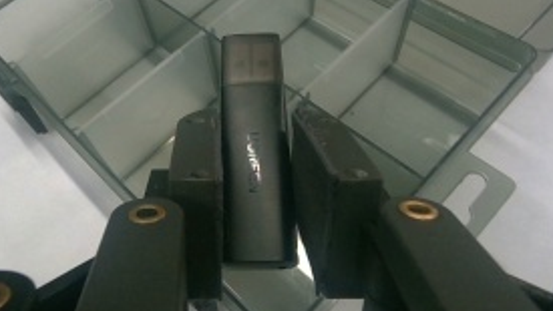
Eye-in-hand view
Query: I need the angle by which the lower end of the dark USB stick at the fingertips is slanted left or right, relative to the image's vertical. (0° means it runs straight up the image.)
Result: Right by 2 degrees
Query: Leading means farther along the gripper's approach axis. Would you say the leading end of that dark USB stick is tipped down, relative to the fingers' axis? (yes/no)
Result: No
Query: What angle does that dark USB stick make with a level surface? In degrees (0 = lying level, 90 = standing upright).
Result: 2 degrees
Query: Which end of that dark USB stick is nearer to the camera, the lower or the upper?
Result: The lower end
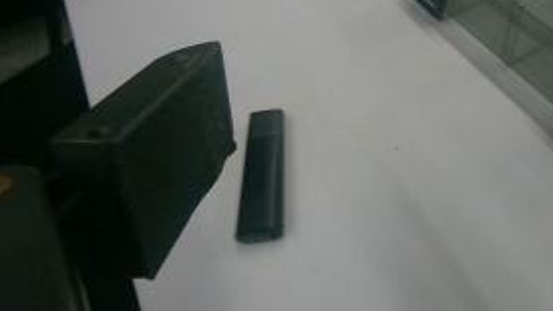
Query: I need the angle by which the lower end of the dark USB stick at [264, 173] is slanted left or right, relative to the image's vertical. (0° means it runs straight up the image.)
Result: Left by 2 degrees
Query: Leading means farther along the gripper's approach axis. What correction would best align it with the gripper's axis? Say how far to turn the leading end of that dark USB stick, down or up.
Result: Turn it down by 29 degrees
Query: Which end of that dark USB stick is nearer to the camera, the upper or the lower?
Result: The lower end
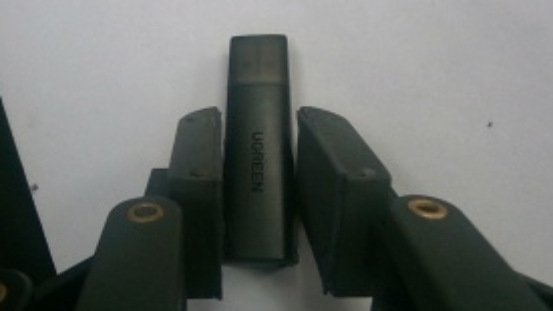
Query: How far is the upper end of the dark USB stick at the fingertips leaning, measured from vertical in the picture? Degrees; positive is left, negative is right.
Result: 1
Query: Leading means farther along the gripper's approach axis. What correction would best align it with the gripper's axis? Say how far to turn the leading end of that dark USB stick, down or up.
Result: Turn it down by 52 degrees
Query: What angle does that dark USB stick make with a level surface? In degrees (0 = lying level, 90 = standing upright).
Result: 1 degree
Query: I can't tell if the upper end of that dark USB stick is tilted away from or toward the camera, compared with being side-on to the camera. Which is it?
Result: Away from the camera
